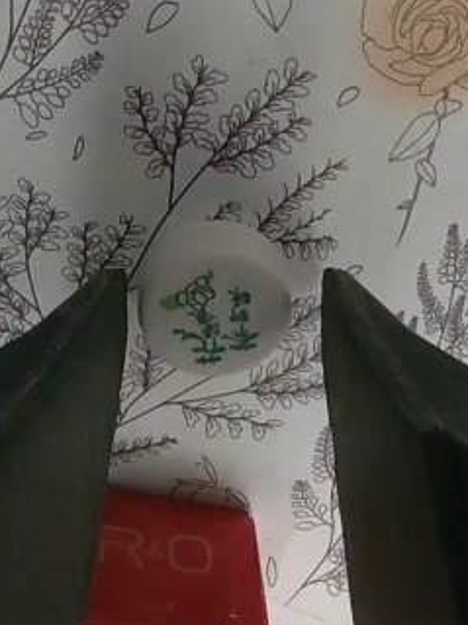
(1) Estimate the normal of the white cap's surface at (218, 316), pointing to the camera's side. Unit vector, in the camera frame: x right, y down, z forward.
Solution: [0.07, 0.57, -0.82]
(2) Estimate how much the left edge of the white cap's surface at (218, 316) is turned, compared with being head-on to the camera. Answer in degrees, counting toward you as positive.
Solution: 4
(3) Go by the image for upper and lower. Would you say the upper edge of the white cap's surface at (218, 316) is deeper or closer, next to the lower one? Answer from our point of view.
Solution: Closer.
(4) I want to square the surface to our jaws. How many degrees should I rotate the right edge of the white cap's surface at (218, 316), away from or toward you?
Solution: Turn it 4° toward me.
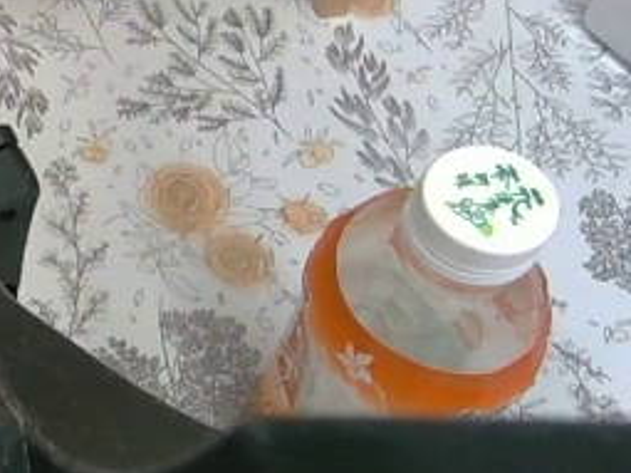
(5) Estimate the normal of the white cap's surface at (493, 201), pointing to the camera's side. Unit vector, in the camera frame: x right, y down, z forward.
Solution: [0.16, -0.37, -0.91]
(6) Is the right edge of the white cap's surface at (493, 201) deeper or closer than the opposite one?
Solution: Deeper.
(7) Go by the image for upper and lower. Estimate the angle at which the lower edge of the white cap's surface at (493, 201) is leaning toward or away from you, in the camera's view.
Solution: 25° toward me.
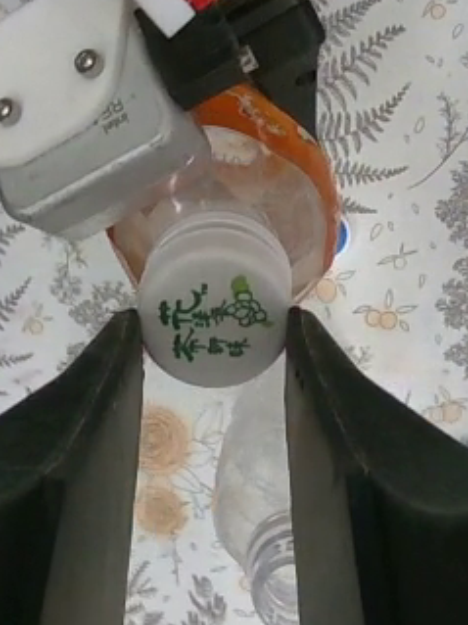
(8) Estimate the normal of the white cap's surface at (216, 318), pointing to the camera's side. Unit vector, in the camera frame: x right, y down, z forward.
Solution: [0.03, 0.38, -0.92]
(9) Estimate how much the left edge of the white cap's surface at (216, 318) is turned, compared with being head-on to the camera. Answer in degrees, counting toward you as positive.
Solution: 1
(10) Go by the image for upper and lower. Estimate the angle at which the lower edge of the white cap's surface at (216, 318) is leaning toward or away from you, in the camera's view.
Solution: 23° away from me.
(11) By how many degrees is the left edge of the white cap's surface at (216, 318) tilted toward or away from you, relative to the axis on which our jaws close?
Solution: 2° toward me.
